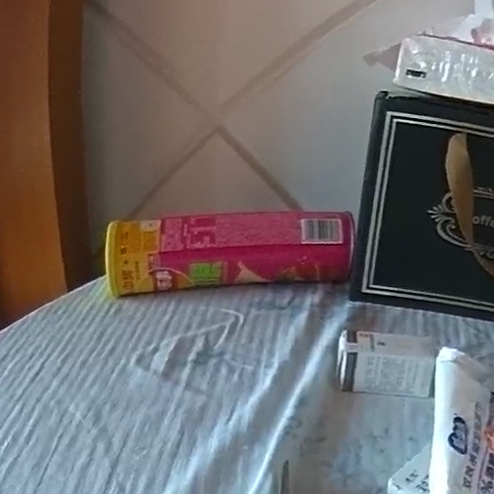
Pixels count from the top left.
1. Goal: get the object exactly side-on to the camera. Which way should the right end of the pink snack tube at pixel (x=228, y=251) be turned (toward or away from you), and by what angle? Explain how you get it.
Ends: right (x=353, y=251); left (x=103, y=260)
Axis, left to right (right, down, forward): x=1.00, y=0.00, z=0.07
Result: turn it toward me by 2°
